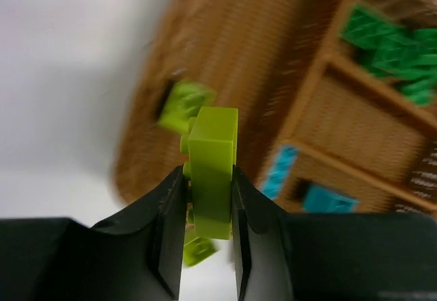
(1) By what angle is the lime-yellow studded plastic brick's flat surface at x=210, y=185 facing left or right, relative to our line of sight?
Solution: left by 9°
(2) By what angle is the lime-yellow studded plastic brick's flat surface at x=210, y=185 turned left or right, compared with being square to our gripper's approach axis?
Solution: left by 6°
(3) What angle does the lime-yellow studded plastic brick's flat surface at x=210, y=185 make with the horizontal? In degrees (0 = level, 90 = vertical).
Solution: 26°
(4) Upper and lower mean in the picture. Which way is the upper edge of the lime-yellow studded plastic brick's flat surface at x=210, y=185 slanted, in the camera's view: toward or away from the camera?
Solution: toward the camera
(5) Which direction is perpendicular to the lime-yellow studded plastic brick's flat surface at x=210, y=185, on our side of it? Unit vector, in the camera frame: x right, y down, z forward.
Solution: [-0.10, 0.57, -0.82]
